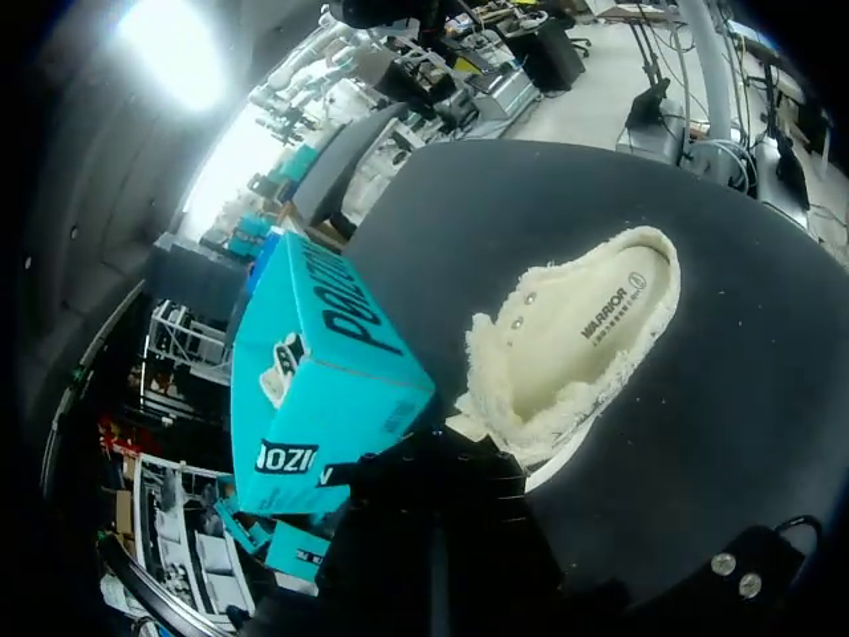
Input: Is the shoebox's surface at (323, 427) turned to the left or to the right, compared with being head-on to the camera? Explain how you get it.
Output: Normal (right, down, forward): x=0.50, y=0.47, z=-0.72
Result: To the right
